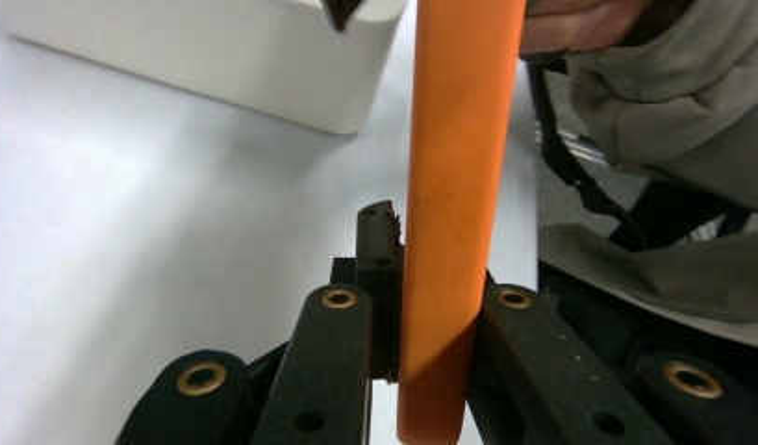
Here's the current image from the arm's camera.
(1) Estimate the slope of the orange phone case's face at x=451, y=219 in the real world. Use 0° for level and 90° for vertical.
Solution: 55 deg
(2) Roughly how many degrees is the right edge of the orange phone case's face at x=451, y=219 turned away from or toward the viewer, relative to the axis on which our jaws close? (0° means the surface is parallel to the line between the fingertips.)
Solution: 5 deg toward
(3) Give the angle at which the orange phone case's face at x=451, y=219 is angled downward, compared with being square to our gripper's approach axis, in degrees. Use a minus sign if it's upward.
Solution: 4
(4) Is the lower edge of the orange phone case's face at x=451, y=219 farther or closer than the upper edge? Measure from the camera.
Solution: farther
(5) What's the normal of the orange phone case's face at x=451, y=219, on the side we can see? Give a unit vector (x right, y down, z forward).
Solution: (-0.06, 0.36, -0.93)
